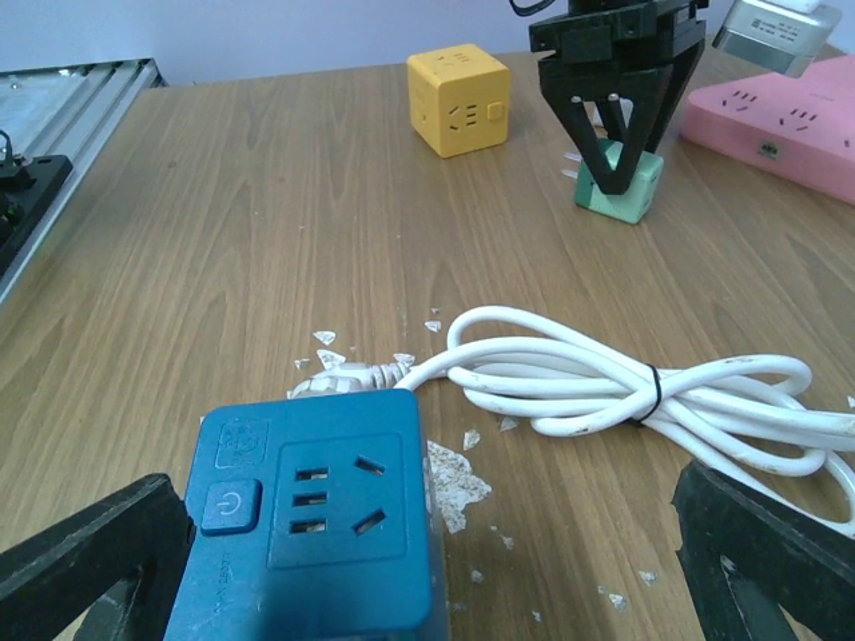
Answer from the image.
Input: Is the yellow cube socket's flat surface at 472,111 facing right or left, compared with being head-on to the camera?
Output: right
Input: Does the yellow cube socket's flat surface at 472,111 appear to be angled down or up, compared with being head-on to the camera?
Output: down
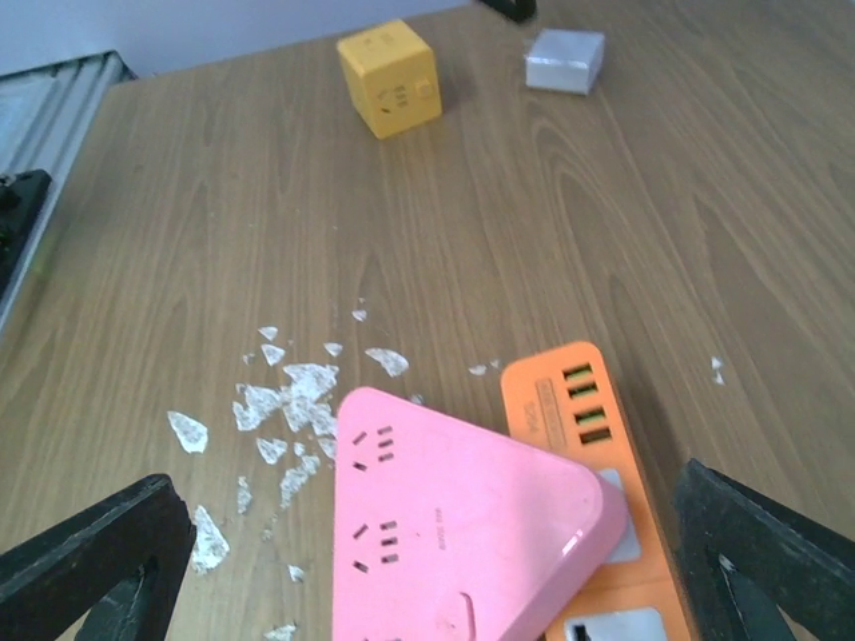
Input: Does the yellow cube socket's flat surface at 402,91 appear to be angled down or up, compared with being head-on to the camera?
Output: down
